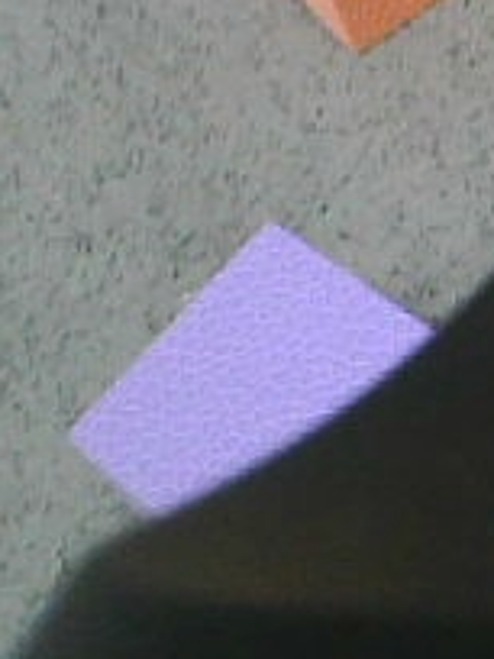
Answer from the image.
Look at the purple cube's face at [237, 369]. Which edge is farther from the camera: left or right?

The left edge

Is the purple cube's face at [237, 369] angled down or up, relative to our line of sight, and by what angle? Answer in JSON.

{"direction": "up", "degrees": 27}

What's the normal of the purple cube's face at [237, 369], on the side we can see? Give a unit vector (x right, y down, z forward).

x=-0.34, y=-0.45, z=-0.82

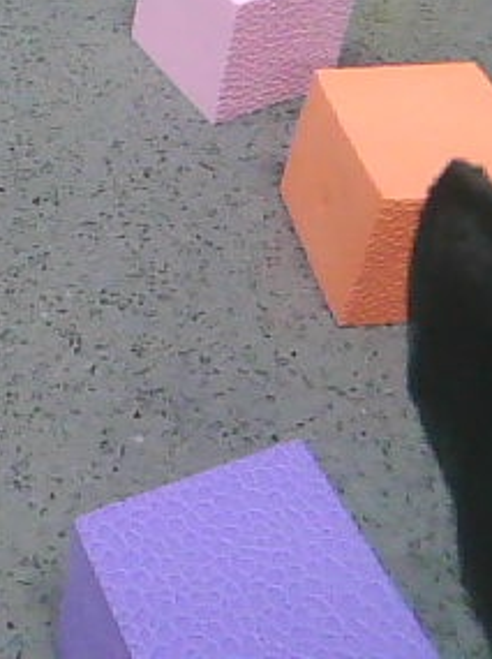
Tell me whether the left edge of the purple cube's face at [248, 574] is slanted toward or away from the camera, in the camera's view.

Toward

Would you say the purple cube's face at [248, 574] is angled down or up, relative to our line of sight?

Up

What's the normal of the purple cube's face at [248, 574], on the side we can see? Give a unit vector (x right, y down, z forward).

x=0.17, y=-0.63, z=-0.76

